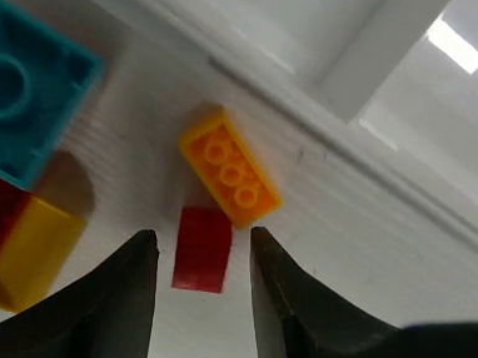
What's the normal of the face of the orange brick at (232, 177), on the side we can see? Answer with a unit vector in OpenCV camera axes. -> [0.08, 0.30, -0.95]
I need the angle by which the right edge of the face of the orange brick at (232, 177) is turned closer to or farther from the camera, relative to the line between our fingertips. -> 3° farther from the camera.
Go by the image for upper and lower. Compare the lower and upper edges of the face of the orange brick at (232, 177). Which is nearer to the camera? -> The upper edge.
